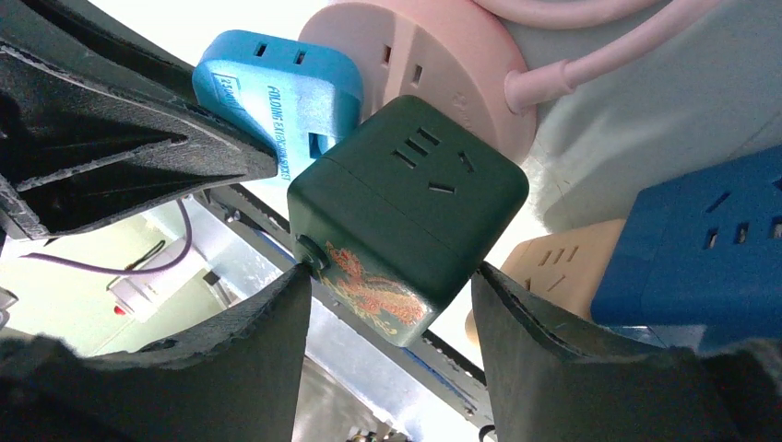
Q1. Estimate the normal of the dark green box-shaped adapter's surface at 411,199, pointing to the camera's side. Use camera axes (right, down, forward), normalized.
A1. x=0.13, y=-0.44, z=-0.89

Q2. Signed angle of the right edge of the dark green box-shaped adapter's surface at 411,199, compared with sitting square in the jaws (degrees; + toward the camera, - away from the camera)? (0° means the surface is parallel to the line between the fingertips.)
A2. -9

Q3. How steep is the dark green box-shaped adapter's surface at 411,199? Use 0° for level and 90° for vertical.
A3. 86°

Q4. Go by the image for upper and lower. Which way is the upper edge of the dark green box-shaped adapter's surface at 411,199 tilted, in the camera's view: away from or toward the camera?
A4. away

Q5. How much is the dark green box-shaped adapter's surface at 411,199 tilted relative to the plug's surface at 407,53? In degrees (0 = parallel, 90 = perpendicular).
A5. 76°

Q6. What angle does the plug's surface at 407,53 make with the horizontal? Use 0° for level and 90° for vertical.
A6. 11°

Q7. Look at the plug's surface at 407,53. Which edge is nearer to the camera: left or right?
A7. right

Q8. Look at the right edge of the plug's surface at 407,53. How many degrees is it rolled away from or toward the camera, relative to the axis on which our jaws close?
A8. 37° toward

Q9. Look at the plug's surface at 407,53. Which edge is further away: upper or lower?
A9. lower

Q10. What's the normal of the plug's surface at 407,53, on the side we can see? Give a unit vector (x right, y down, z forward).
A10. x=-0.60, y=0.50, z=-0.62

